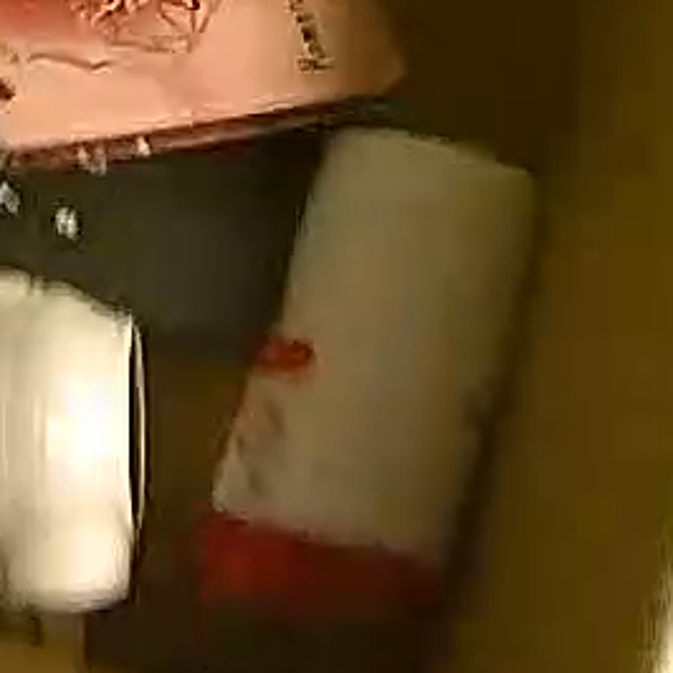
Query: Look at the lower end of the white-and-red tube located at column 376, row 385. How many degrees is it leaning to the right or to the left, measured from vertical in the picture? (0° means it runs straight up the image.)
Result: Left by 16°.
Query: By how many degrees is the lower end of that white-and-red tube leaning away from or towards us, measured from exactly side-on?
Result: Towards by 11°.
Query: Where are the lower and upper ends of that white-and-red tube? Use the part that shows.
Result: column 304, row 627 and column 442, row 138
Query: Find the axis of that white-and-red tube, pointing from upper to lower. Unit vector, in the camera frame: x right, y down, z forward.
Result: x=-0.25, y=0.94, z=-0.22
